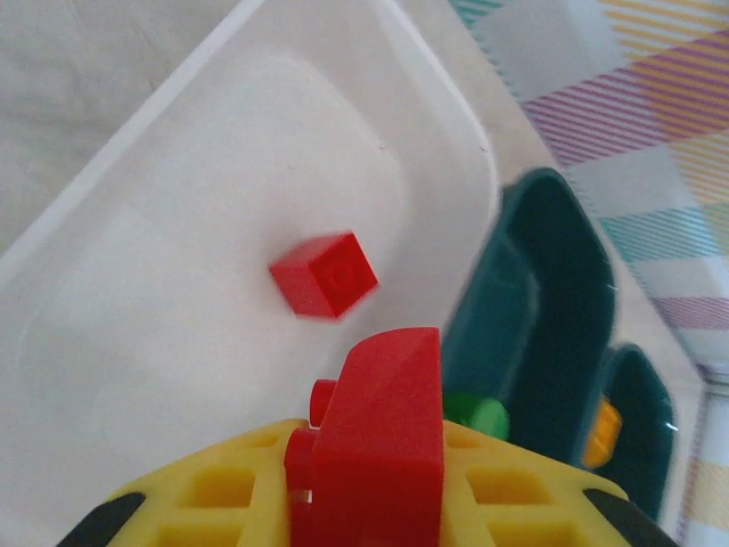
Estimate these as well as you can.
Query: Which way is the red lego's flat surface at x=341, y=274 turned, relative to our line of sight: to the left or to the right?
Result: to the right
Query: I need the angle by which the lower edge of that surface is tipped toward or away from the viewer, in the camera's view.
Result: 2 degrees toward the viewer
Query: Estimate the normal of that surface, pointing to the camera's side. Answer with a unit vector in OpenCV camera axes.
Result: [0.62, -0.03, -0.78]
